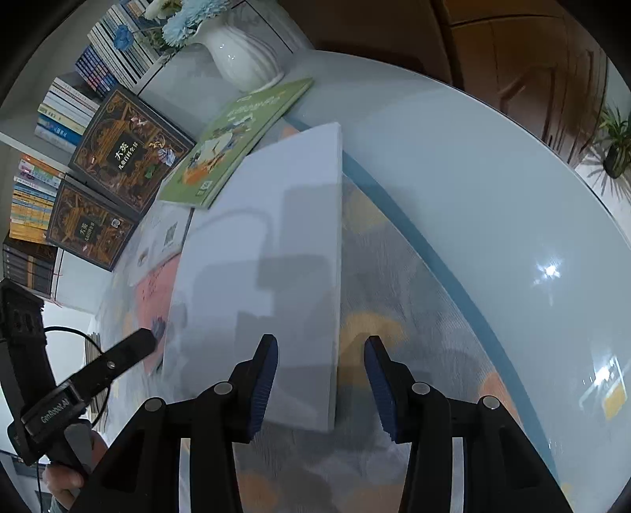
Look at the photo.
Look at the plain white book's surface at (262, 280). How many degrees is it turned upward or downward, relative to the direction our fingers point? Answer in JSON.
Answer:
{"direction": "up", "degrees": 33}
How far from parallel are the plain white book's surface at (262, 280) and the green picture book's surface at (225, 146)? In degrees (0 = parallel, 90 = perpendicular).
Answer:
2°
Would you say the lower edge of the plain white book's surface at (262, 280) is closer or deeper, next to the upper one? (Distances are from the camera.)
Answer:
closer
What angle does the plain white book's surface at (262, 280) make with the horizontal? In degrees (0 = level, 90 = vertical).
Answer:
1°
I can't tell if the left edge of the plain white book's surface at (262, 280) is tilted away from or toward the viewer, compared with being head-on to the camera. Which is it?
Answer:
away
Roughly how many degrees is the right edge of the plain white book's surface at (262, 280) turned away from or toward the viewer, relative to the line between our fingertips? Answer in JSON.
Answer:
{"direction": "toward", "degrees": 26}
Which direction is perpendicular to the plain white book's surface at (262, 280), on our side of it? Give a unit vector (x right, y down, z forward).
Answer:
[-0.44, -0.37, -0.82]
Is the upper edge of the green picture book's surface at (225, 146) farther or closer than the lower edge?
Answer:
farther
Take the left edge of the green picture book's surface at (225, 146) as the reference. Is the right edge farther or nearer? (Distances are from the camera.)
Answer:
nearer
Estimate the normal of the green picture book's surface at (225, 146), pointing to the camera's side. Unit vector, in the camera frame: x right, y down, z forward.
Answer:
[-0.43, -0.39, -0.82]
